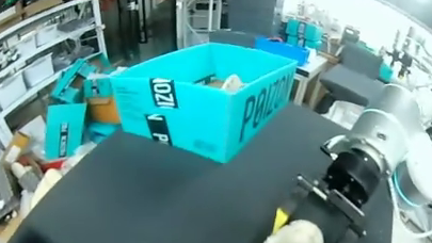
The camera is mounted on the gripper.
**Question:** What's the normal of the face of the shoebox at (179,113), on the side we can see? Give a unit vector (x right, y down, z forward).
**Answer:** x=-0.49, y=0.43, z=-0.76

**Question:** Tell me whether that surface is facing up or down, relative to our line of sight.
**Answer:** Down.

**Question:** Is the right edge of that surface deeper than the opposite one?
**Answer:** Nope.

